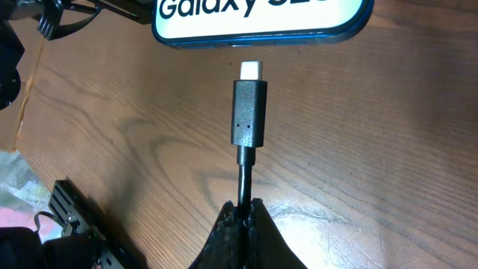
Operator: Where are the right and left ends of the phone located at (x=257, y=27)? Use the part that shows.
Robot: (x=369, y=26) and (x=152, y=29)
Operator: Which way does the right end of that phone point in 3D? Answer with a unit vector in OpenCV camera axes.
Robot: [0.92, 0.15, -0.35]
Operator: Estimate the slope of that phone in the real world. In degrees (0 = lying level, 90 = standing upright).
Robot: 12 deg.
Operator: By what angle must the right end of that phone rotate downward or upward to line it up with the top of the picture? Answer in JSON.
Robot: {"turn": "down", "degrees": 1}
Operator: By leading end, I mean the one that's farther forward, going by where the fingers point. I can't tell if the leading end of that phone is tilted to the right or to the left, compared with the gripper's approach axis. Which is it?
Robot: Left.
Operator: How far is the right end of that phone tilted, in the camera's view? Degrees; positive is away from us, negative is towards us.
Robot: -22
